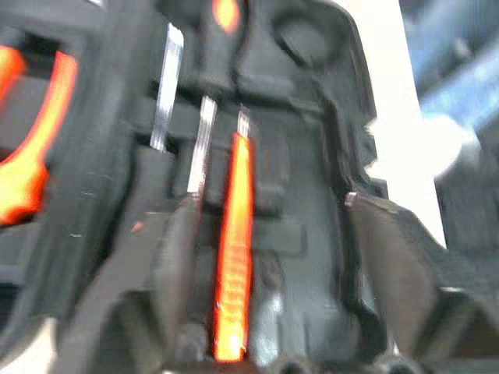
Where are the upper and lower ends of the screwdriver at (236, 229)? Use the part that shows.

(245, 109) and (227, 361)

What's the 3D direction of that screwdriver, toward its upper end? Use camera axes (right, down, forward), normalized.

(0.05, -0.90, 0.44)

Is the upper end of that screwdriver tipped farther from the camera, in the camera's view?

Yes

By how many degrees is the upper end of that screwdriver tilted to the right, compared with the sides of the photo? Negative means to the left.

4

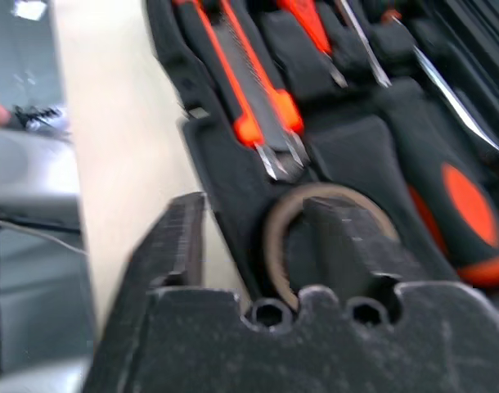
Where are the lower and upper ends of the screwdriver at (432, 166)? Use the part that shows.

(494, 286) and (376, 60)

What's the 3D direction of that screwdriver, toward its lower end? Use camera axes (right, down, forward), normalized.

(0.27, 0.91, -0.32)

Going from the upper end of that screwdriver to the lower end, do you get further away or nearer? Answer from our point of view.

Nearer

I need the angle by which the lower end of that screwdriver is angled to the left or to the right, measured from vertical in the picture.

To the right by 28°

